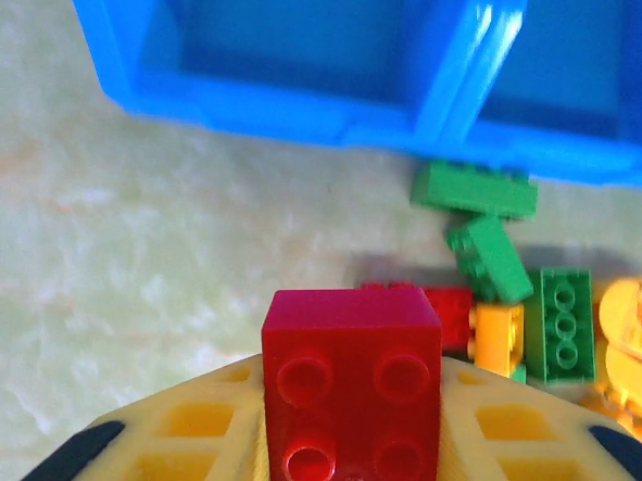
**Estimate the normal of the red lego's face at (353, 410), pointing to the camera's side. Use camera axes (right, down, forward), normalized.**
(-0.04, 0.14, -0.99)

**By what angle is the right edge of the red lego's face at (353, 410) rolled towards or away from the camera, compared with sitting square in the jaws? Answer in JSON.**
{"direction": "away", "degrees": 2}

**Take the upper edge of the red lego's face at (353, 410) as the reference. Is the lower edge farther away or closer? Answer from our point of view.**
Farther away

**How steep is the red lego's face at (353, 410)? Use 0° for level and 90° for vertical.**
12°

